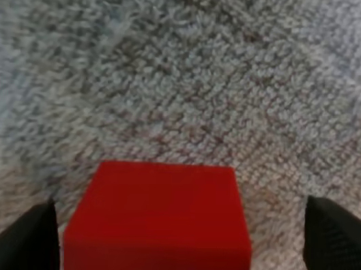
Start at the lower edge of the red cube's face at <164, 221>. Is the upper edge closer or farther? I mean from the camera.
Farther.
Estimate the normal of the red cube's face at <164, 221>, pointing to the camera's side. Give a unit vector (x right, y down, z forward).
(0.05, -0.92, -0.40)
